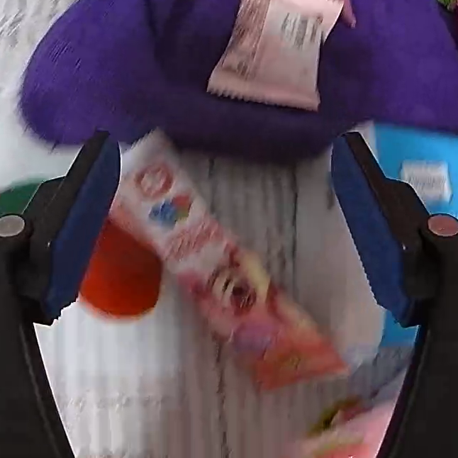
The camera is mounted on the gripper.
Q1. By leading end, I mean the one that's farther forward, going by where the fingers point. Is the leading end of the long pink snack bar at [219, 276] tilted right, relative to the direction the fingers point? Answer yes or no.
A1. No

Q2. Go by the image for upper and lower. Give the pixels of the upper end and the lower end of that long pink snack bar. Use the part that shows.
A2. [123, 152] and [324, 390]

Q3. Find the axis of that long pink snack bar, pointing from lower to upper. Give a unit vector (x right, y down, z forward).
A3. (-0.62, -0.78, 0.02)

